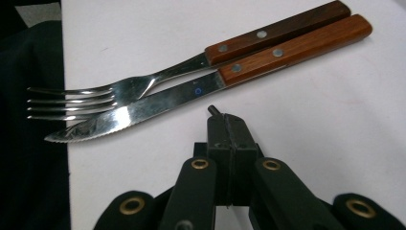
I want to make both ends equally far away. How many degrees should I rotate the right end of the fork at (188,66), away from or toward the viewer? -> turn it 4° toward the viewer
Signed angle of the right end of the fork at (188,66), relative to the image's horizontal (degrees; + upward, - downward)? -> 21
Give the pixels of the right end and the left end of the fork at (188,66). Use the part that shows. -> (349,6) and (32,125)
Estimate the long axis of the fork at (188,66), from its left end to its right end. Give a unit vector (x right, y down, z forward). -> (0.93, -0.36, 0.02)
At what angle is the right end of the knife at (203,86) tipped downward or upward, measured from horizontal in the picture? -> 21° up
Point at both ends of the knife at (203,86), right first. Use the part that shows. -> (370,22) and (48,145)
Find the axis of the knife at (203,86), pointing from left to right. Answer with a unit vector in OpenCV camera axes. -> (0.93, -0.36, 0.04)
